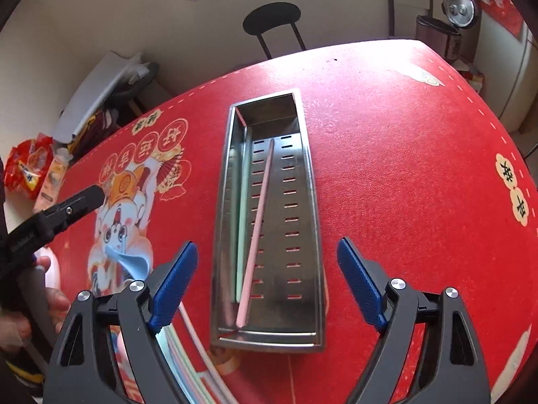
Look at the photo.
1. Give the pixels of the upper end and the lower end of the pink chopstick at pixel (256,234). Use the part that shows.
(272,140) and (240,328)
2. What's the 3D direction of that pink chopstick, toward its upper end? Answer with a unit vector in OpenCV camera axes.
x=0.14, y=-0.91, z=0.40
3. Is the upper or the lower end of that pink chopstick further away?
upper
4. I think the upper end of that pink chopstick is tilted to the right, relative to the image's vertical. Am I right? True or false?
true
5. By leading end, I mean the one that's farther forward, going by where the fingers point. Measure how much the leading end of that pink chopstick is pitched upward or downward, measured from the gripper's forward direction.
49° up
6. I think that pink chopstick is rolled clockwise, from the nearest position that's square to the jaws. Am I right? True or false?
true
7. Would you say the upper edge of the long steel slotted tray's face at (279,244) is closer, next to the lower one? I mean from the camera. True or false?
false
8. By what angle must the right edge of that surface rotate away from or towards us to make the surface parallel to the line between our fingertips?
turn it 16° away from us
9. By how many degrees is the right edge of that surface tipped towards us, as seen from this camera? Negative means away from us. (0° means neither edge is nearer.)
13
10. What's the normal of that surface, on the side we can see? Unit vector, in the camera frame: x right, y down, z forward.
x=-0.26, y=-0.40, z=-0.88
